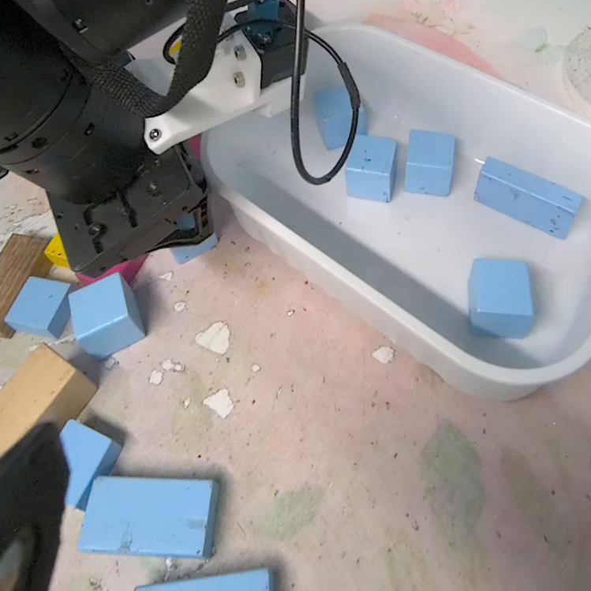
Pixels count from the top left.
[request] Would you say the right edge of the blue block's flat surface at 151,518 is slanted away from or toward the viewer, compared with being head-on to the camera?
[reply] Toward
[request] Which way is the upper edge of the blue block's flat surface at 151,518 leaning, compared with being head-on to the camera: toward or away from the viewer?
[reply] Away
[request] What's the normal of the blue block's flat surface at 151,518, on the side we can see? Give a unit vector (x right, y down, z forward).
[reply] x=-0.11, y=-0.43, z=-0.90
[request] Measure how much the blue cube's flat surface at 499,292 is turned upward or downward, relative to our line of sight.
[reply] 29° up
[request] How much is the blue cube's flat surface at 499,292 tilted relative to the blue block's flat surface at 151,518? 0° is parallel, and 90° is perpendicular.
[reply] 4°
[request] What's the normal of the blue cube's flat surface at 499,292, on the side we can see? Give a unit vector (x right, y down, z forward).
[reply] x=-0.15, y=-0.47, z=-0.87
